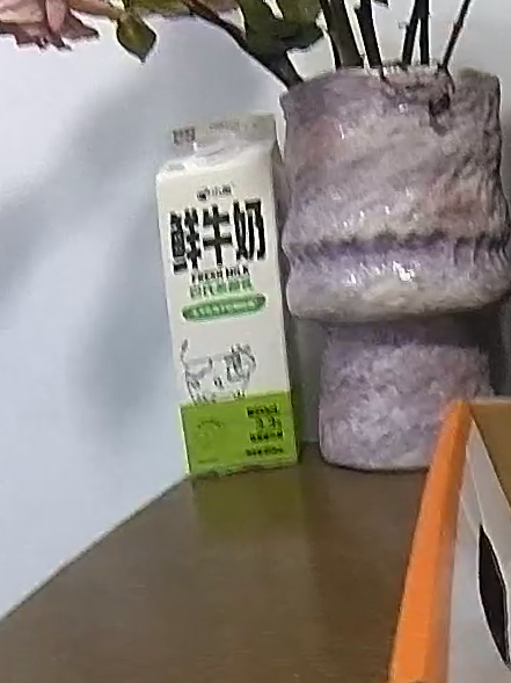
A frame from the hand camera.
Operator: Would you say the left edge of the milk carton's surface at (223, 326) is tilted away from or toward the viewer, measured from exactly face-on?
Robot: Away
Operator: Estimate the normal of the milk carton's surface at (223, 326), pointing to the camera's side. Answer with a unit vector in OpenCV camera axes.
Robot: x=-0.16, y=0.10, z=-0.98
